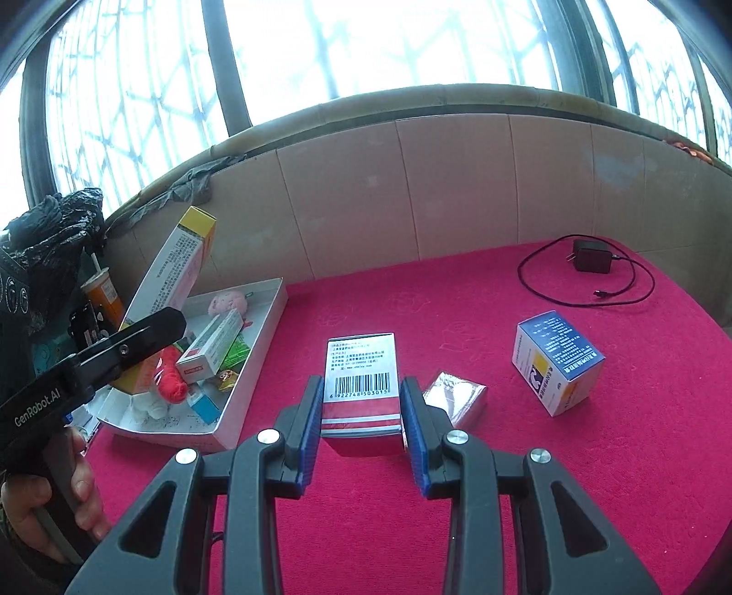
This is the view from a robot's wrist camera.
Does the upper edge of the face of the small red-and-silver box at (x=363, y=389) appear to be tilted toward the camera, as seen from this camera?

no

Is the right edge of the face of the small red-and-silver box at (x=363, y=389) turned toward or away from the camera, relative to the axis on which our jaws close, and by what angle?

toward the camera by 12°

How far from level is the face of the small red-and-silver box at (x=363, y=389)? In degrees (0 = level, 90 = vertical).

11°

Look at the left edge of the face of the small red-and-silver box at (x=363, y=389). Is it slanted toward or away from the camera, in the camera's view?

away from the camera

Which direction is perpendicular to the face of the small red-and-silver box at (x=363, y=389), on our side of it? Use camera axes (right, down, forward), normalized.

[-0.20, -0.72, -0.67]

